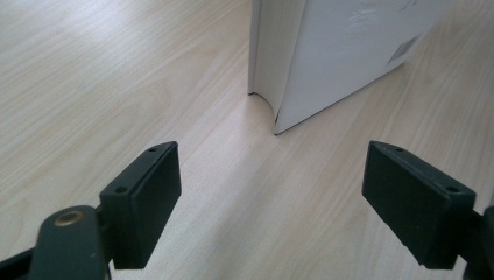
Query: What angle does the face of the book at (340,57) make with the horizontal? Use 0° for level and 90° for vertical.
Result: 83°.
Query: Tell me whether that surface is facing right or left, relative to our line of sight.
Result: Right.
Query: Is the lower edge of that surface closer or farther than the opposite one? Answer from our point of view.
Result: Farther.
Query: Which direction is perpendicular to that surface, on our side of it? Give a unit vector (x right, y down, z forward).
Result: x=0.52, y=0.72, z=-0.45
